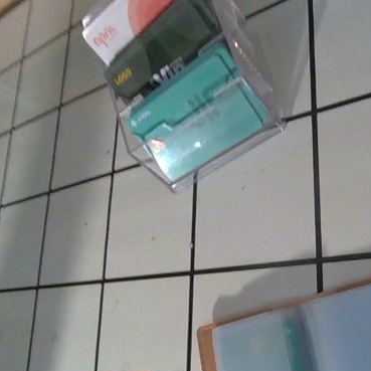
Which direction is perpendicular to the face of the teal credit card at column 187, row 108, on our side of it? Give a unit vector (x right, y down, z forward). [-0.35, 0.33, -0.88]
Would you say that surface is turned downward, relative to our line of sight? yes
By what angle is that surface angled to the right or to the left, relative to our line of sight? left by 21 degrees
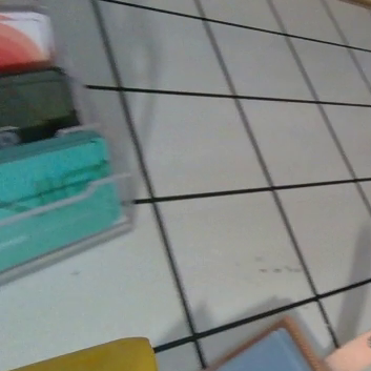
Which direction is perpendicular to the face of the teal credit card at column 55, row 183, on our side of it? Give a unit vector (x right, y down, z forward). [0.59, 0.29, -0.75]
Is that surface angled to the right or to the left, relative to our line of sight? right
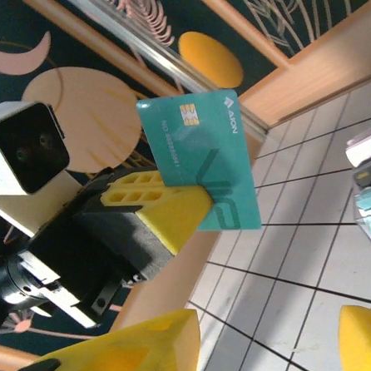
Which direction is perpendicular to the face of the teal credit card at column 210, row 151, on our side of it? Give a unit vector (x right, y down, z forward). [-0.35, 0.52, -0.78]
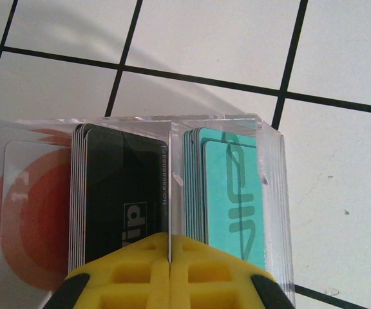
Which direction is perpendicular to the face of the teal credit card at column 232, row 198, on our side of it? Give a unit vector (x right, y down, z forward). [0.57, -0.11, -0.81]
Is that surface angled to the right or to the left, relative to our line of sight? right
